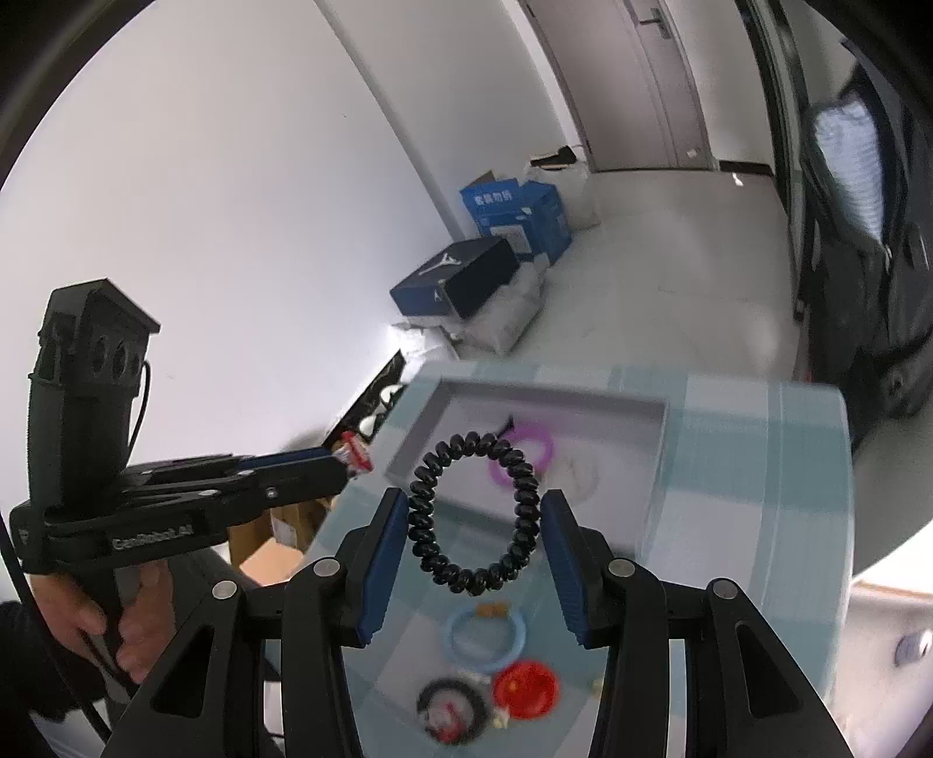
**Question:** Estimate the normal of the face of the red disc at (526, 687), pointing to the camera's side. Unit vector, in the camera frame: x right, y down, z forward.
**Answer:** (-0.37, -0.65, -0.67)

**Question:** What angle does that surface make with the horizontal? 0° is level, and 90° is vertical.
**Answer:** 3 degrees

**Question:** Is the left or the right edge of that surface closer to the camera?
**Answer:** right

